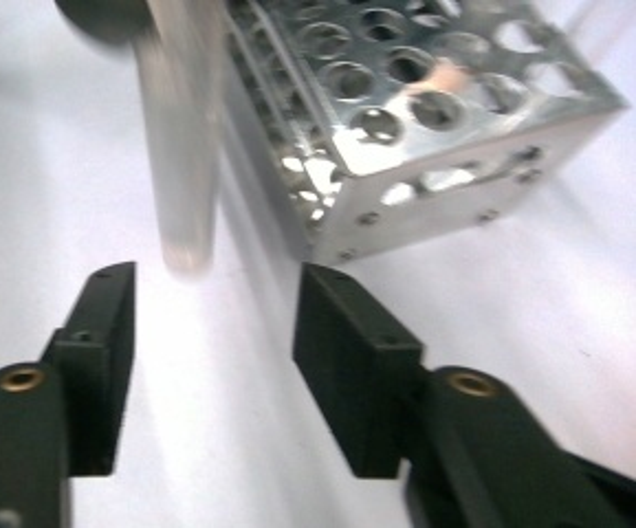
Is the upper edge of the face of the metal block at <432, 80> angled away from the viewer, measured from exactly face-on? yep
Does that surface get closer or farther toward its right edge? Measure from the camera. farther
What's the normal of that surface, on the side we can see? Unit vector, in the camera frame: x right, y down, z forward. [0.20, -0.42, -0.89]
